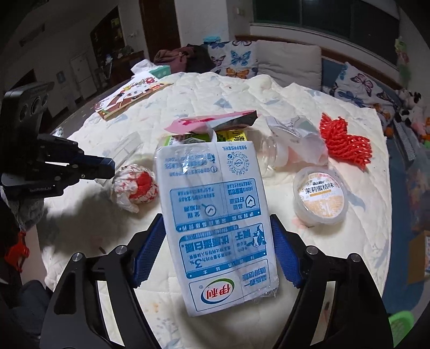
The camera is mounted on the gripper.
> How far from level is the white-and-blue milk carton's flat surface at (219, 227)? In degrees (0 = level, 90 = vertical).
33°
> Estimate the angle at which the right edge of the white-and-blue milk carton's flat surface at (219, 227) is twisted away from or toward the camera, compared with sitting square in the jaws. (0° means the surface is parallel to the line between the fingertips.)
away from the camera by 17°
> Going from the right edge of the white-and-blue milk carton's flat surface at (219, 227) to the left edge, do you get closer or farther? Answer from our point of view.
closer
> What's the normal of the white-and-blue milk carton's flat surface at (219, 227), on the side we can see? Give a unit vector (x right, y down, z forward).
[0.28, -0.25, -0.93]
